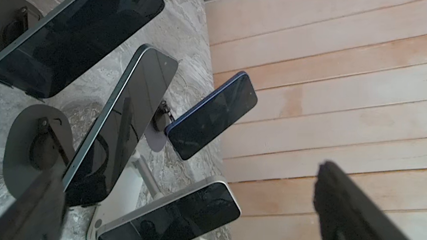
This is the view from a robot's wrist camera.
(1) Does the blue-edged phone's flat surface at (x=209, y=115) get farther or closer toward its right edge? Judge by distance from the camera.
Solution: farther
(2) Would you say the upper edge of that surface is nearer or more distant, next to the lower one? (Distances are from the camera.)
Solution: nearer
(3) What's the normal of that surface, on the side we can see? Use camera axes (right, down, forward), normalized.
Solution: x=0.48, y=0.57, z=-0.67
